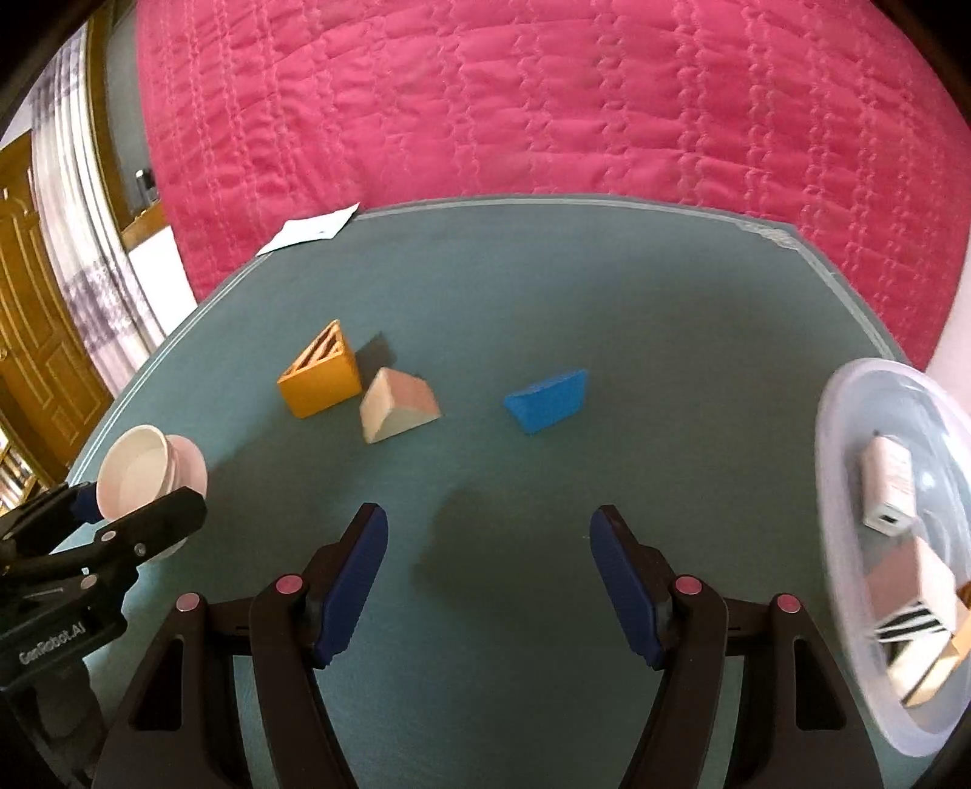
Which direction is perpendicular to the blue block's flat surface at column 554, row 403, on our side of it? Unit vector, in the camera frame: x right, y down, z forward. x=0.37, y=0.58, z=-0.73
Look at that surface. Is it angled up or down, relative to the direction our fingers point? down
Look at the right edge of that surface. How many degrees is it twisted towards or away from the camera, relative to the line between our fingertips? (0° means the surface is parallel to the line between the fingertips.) away by 22°
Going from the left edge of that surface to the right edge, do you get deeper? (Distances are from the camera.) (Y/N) Y
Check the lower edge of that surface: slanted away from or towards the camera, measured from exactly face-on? away
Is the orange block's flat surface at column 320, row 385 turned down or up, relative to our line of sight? down
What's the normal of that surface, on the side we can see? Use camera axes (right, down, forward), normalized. x=0.40, y=0.61, z=-0.68
